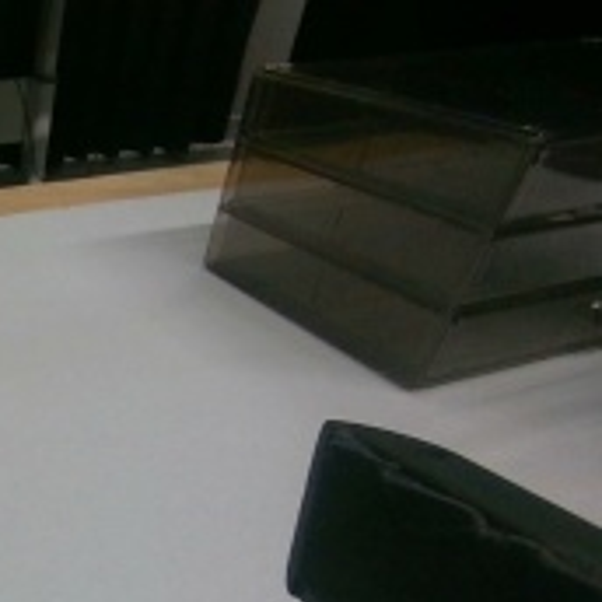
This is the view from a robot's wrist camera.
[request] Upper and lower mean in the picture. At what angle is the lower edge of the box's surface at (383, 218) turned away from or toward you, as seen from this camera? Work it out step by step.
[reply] Normal (right, down, forward): [-0.67, 0.12, -0.73]
Result: Away by 5°
